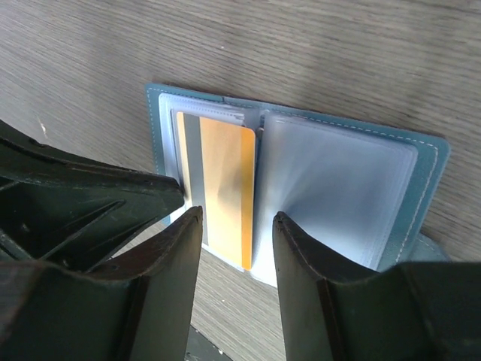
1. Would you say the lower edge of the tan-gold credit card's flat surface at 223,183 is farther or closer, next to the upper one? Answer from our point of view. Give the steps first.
Normal (right, down, forward): [-0.58, 0.37, -0.73]
Result: Farther
